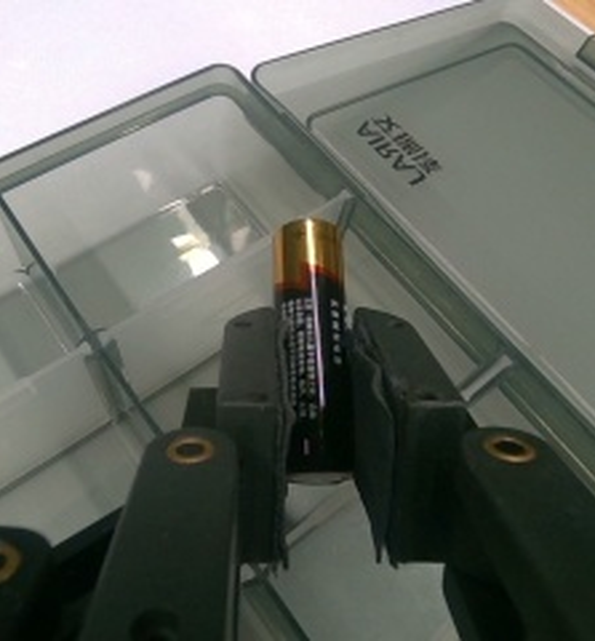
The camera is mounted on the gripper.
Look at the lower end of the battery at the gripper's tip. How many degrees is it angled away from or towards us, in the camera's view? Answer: 17° towards
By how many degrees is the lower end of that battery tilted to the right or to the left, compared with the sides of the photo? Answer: 5° right
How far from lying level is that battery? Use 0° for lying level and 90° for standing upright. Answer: 7°
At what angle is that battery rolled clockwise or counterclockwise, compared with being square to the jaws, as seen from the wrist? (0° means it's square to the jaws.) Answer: 4° CCW
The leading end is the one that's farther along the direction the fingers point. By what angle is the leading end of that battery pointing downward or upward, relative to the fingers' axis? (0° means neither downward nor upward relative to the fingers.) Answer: 53° up
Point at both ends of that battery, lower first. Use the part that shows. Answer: (326, 482) and (304, 219)
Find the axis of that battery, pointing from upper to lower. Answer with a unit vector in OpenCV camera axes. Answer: [0.07, 0.94, -0.32]
